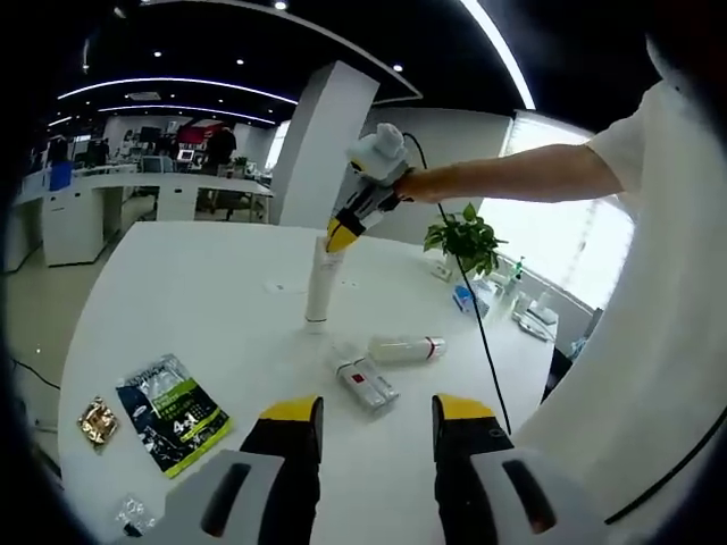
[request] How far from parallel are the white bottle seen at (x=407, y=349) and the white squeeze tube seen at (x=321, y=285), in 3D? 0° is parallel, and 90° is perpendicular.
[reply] 90 deg
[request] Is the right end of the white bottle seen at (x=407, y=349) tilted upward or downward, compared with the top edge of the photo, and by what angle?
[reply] 2 deg upward
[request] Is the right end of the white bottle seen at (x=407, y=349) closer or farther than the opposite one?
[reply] Farther
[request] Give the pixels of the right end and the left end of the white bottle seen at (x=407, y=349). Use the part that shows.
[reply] (x=445, y=347) and (x=368, y=350)
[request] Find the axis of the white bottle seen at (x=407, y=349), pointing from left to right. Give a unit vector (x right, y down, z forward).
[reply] x=0.93, y=0.12, z=0.36
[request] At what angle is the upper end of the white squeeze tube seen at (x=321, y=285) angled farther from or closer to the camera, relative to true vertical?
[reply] 1 deg closer to the camera
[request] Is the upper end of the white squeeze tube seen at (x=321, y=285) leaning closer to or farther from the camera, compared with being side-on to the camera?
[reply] Closer to the camera
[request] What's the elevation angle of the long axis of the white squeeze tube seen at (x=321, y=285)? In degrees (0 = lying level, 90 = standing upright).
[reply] 87 deg
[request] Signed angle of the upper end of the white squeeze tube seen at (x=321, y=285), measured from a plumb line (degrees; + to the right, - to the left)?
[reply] -3
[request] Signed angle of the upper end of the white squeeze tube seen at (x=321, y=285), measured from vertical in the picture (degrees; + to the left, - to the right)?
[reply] -11
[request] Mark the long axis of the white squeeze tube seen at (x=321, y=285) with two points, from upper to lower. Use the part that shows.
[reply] (x=331, y=237) and (x=312, y=332)
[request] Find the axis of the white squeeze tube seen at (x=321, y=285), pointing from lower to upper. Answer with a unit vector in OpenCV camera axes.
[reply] x=0.26, y=-0.90, z=-0.36
